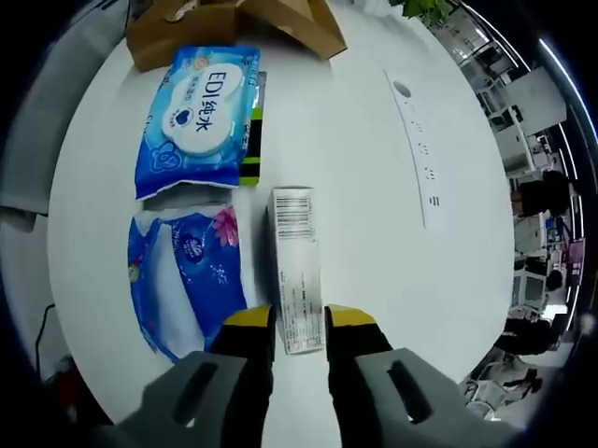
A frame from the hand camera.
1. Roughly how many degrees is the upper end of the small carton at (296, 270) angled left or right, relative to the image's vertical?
6° left.
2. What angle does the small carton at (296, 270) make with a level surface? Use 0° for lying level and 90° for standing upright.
1°.
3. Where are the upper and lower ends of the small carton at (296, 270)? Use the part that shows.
(288, 186) and (305, 352)
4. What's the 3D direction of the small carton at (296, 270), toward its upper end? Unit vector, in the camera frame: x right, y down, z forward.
(-0.09, -0.99, 0.07)
